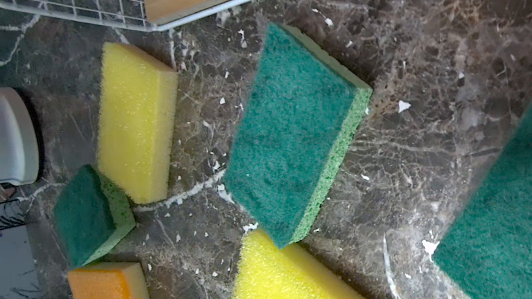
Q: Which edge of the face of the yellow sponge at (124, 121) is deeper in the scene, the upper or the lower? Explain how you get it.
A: Normal (right, down, forward): (-0.76, 0.15, -0.63)
Result: The lower edge
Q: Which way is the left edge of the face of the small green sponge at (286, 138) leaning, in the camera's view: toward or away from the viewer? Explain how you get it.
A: Normal (right, down, forward): (-0.79, 0.15, -0.59)
Result: Away from the viewer
